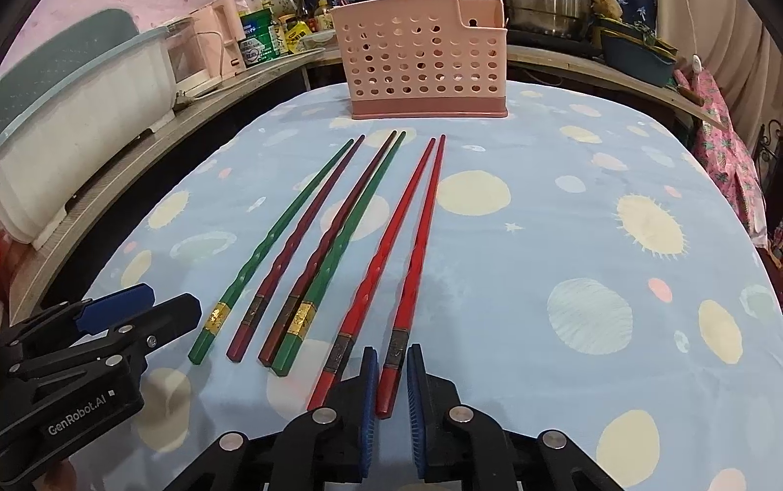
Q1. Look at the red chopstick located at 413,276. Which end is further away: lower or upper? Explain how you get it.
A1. Ends: upper 443,134; lower 380,418
Axis, lower to upper (right, down, forward): x=0.22, y=-0.70, z=0.68
Result: the upper end

